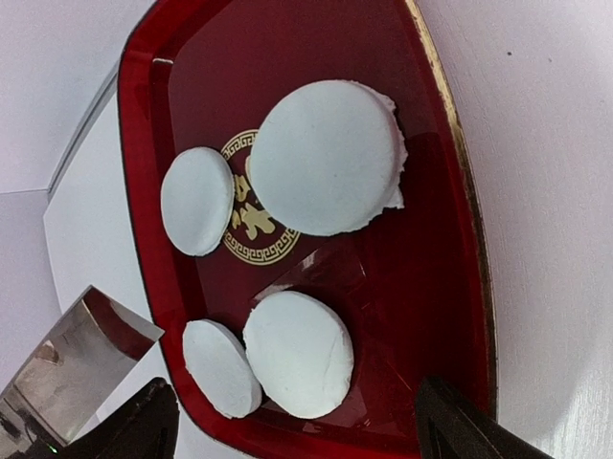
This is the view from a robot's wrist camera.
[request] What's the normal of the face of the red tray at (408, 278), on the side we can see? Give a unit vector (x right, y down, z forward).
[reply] x=-0.56, y=0.07, z=-0.83
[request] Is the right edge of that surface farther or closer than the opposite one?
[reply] Closer
